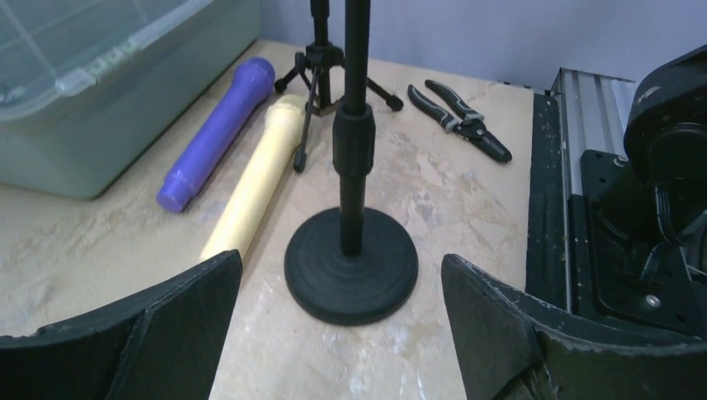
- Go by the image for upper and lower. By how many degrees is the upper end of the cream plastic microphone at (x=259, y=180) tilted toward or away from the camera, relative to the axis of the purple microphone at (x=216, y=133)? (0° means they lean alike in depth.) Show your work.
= Ends: upper (x=299, y=95); lower (x=217, y=267)
Axis, lower to upper (right, down, forward): x=0.19, y=-0.77, z=0.61
Other ends: upper (x=267, y=61); lower (x=164, y=208)
Other axis, lower to upper: x=0.21, y=-0.75, z=0.63
Result: 1° toward the camera
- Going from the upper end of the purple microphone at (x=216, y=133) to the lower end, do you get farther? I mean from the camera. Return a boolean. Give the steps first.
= Ends: lower (x=164, y=208); upper (x=267, y=61)
Axis, upper to lower (right, down, forward): x=-0.21, y=0.75, z=-0.63
Result: false
